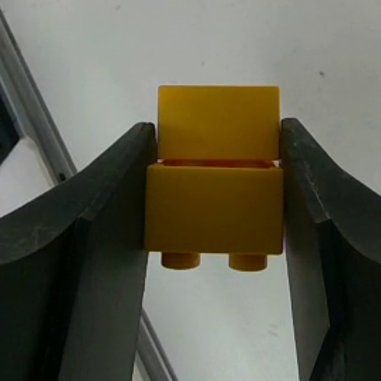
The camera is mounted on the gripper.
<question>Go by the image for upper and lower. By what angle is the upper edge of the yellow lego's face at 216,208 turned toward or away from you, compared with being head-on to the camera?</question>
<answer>Toward me by 5 degrees.</answer>
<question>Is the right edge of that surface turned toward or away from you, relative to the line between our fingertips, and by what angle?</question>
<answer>Away from me by 3 degrees.</answer>
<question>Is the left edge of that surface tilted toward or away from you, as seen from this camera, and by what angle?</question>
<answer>0 degrees.</answer>
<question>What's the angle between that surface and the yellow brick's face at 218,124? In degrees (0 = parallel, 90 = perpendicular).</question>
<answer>12 degrees.</answer>
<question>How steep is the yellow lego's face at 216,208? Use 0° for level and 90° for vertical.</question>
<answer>40 degrees.</answer>
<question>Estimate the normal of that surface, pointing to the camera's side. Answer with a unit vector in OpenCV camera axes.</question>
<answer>x=-0.05, y=0.07, z=-1.00</answer>
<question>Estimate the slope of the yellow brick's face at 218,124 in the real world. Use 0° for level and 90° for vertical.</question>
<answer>42 degrees.</answer>
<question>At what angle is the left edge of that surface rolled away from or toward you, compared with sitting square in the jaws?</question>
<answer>0 degrees.</answer>
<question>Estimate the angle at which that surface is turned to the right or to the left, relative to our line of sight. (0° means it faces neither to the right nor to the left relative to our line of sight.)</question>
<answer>To the left by 3 degrees.</answer>
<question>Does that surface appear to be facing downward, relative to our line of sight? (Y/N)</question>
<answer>N</answer>
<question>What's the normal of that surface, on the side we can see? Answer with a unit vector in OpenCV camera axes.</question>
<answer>x=-0.09, y=-0.14, z=-0.99</answer>
